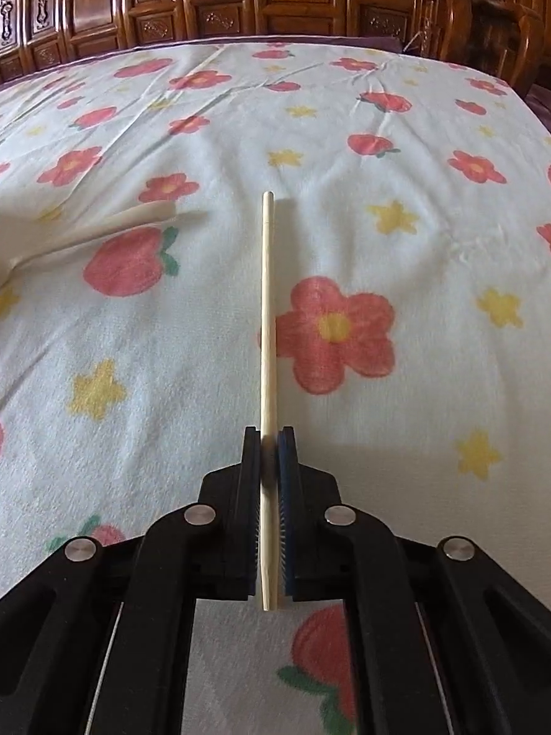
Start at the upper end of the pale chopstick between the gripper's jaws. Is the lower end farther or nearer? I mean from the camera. Nearer
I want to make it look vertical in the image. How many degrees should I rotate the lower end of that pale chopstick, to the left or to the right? Turn it 1° to the left
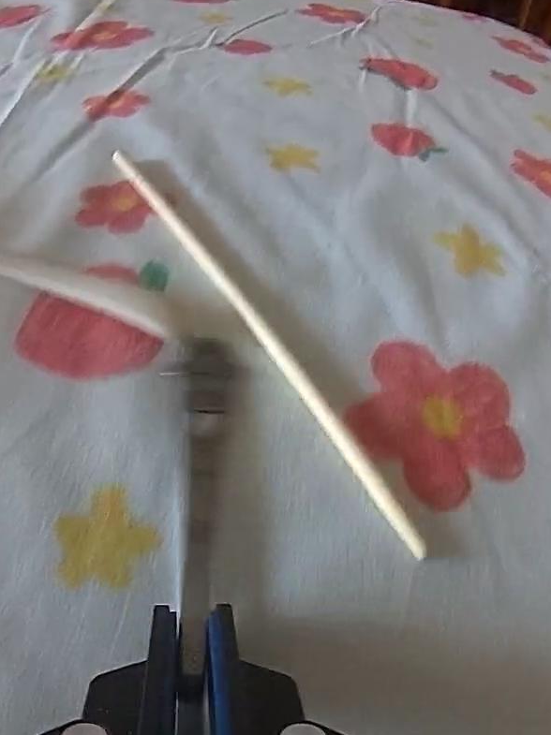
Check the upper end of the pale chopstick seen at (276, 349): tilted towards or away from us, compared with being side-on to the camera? Away from us
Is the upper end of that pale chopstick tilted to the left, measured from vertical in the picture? Yes
